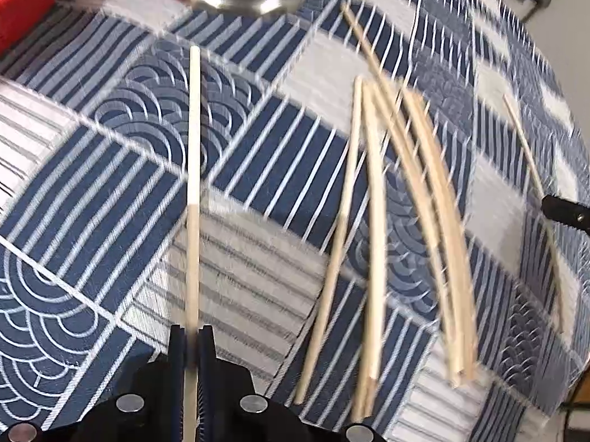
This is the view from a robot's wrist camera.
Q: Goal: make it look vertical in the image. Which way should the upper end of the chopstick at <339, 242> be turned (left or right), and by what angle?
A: turn it left by 11 deg
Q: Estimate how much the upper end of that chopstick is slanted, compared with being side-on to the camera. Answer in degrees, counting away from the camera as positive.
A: 26
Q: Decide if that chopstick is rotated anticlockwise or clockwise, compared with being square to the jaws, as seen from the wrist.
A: clockwise
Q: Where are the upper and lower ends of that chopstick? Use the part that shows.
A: <358, 76> and <296, 403>
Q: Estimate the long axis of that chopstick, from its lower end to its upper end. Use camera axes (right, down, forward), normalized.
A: (0.22, -0.90, 0.38)
